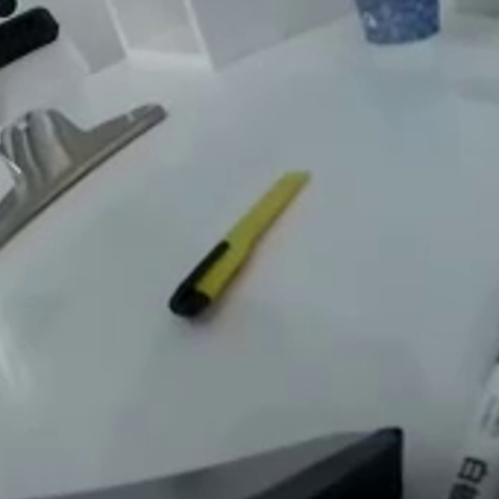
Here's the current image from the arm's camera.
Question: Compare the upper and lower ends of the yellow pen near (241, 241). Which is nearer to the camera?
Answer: Lower.

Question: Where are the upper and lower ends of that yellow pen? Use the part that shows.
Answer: (303, 171) and (180, 317)

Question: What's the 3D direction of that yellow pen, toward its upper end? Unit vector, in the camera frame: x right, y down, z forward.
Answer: (0.50, -0.63, 0.60)

